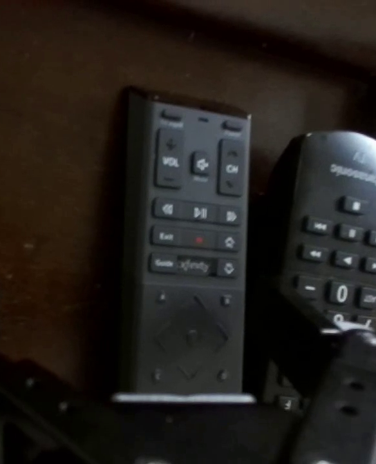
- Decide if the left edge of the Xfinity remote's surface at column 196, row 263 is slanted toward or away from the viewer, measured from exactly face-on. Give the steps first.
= Normal (right, down, forward): [0.53, -0.07, -0.84]
Result: Toward the viewer.
